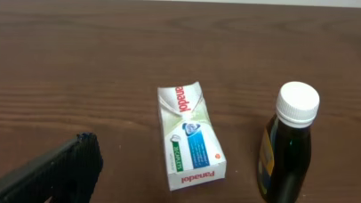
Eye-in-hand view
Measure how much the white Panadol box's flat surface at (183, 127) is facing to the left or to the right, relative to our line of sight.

8 deg left.

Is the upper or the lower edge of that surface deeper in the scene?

Upper.

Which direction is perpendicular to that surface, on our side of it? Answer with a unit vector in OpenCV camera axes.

(-0.10, -0.73, -0.68)

